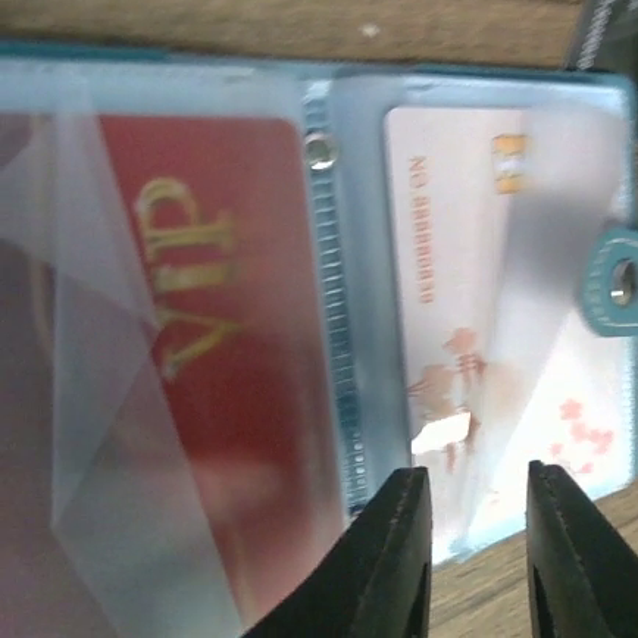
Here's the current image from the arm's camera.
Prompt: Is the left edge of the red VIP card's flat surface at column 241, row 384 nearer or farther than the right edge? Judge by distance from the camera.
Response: nearer

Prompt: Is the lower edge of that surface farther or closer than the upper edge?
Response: farther

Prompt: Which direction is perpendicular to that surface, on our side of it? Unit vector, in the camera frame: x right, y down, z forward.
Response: (0.36, 0.14, -0.92)

